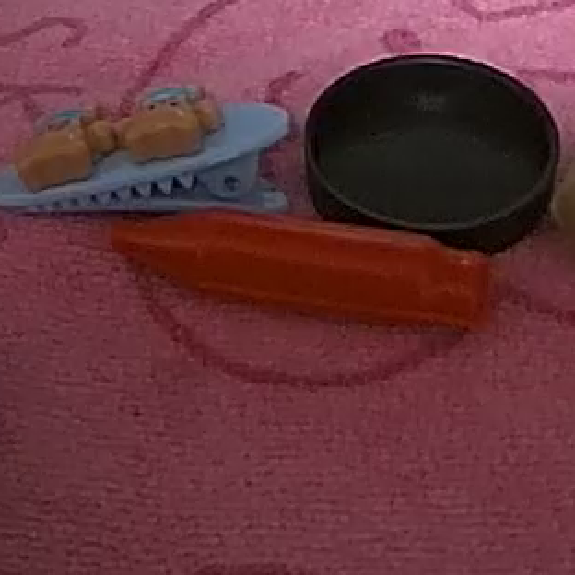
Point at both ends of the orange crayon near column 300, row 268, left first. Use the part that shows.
column 108, row 236 and column 493, row 296

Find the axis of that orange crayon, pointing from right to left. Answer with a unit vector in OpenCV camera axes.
x=-0.97, y=-0.15, z=0.20

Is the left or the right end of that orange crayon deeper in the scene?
the left end

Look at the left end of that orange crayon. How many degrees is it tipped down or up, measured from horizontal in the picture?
up by 9 degrees

